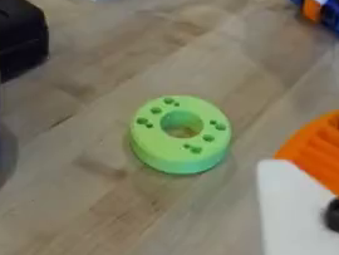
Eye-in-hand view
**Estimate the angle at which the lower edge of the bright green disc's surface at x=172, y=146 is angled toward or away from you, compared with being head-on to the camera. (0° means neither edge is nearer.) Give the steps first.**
Normal (right, down, forward): x=0.05, y=-0.74, z=-0.67
Result: 46° toward me.

